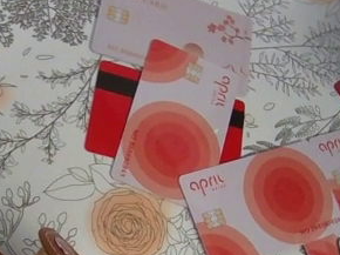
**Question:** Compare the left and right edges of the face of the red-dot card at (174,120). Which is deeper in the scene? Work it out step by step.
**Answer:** Normal (right, down, forward): (0.37, -0.39, -0.84)
Result: The right edge

